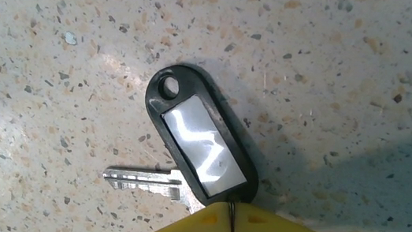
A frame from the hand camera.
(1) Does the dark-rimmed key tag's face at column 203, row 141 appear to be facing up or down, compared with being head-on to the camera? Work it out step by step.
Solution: Normal (right, down, forward): [-0.32, 0.25, -0.91]
Result: Down
